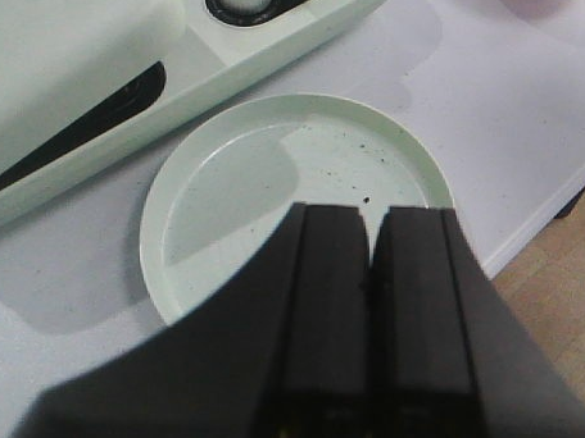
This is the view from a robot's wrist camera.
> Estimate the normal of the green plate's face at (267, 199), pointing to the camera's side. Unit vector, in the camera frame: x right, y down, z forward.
(0.02, -0.41, -0.91)
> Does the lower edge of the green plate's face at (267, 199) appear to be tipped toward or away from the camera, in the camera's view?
toward
